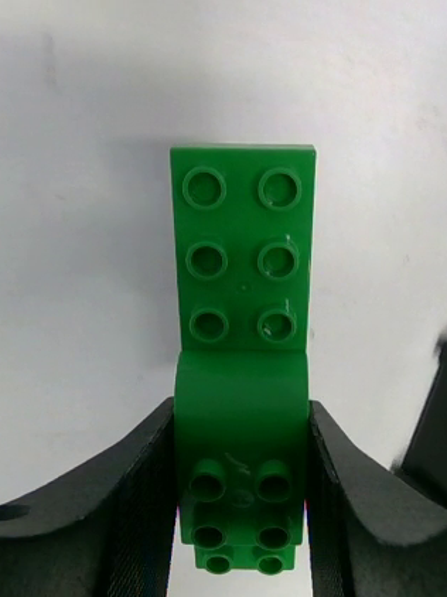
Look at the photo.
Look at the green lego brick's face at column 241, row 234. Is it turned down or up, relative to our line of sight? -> down
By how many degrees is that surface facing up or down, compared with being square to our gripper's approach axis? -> up by 26°
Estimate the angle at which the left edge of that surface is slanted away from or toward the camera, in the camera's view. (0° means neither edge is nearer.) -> 0°
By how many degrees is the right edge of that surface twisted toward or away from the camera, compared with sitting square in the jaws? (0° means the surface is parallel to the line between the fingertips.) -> away by 3°
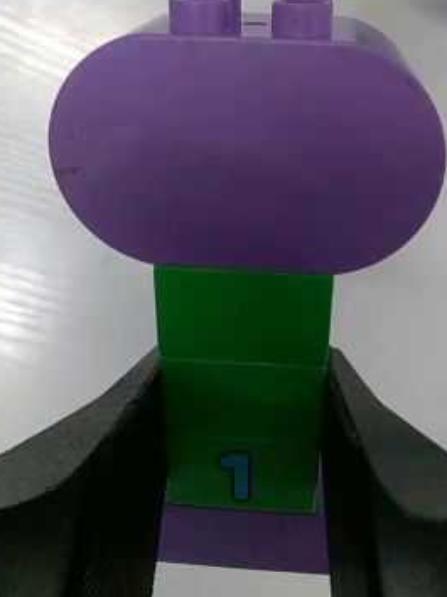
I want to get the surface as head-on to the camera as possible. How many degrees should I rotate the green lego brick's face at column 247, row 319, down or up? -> turn it up by 34°
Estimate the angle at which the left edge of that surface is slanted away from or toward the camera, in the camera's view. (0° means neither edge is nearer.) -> away by 6°
